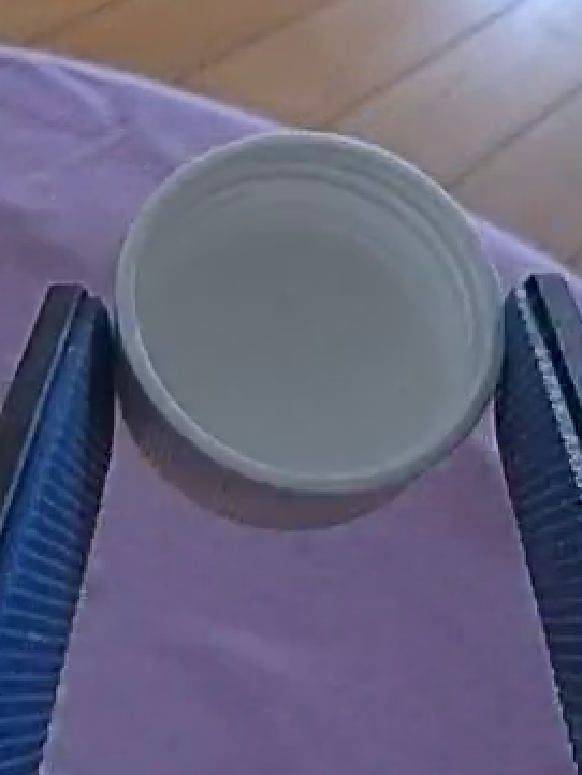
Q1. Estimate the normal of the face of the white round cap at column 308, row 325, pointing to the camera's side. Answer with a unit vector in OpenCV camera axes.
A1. x=0.08, y=-0.34, z=-0.94

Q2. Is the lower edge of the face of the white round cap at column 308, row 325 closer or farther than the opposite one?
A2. Closer.

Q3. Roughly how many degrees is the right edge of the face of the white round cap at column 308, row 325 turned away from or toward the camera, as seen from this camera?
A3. Away by 6°.

